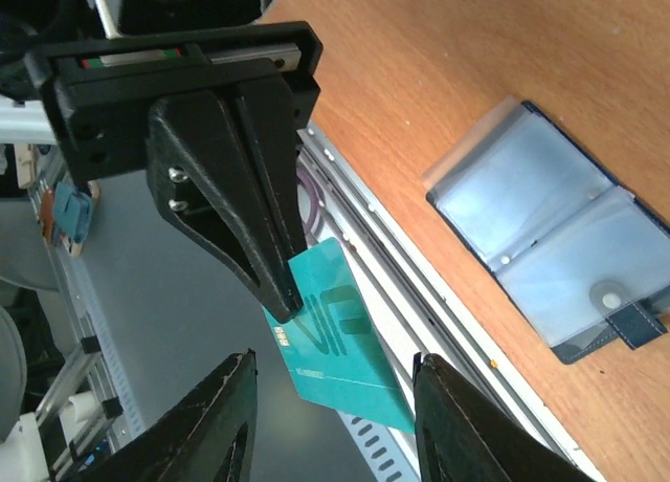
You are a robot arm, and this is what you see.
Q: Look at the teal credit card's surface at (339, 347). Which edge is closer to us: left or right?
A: right
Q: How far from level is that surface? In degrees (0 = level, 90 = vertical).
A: 27°
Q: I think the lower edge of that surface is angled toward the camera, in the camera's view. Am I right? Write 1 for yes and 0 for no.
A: 0
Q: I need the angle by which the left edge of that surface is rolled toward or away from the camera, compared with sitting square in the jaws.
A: 54° away
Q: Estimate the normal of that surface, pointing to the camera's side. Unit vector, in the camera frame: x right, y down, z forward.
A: [-0.81, 0.31, -0.50]
